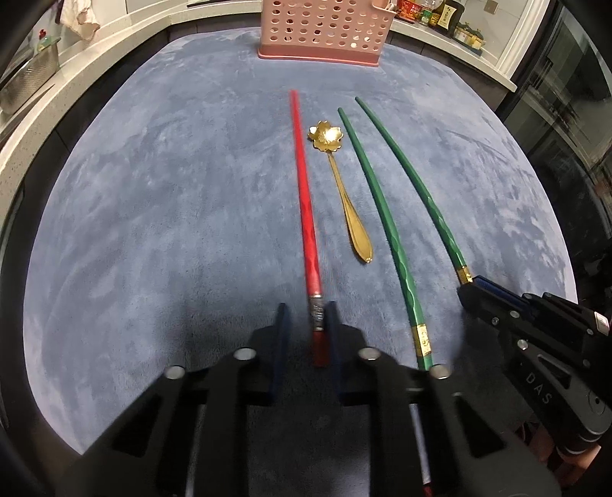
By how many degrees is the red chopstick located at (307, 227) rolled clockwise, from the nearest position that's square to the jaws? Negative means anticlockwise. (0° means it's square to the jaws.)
-7
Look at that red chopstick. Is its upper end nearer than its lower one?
No.
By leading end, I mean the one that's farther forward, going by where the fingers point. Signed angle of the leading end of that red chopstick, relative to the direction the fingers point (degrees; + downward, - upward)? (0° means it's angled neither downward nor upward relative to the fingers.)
-53
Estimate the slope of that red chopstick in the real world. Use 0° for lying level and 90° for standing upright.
0 degrees.
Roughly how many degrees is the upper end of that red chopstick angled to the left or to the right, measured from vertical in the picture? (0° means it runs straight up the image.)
6 degrees left.
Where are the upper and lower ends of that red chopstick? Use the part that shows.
(293, 90) and (321, 366)
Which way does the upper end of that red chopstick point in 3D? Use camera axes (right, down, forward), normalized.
(-0.09, -0.92, 0.37)
